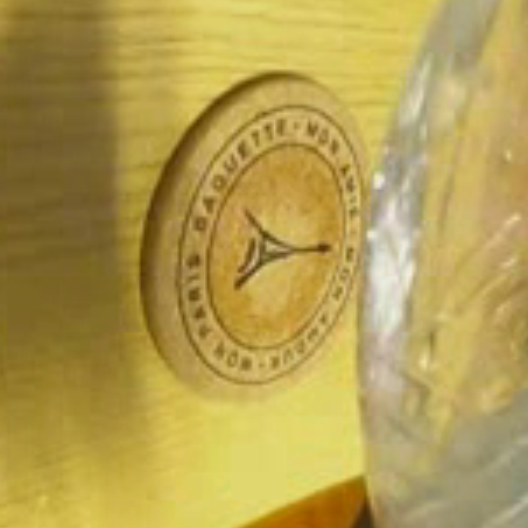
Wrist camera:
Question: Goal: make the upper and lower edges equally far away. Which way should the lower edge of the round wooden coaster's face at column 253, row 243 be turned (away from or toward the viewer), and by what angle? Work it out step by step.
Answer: Normal (right, down, forward): [0.77, 0.12, -0.63]
Result: Turn it 10 degrees toward the viewer.

